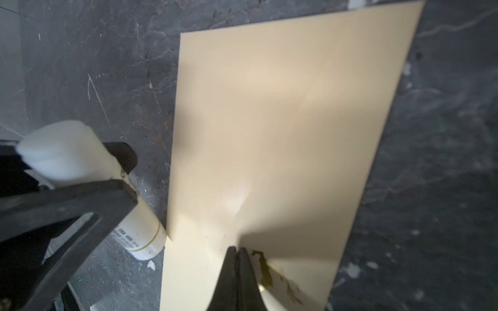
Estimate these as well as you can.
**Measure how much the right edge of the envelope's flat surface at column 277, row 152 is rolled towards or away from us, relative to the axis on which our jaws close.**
32° towards

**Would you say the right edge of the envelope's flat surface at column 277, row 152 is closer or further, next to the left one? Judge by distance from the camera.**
closer

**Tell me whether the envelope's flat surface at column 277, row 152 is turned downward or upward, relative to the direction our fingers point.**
up

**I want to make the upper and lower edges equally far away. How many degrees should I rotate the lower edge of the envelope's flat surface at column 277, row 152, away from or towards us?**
turn it 5° towards us

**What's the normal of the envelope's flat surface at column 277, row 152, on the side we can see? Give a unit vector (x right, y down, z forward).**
x=-0.47, y=0.10, z=-0.88

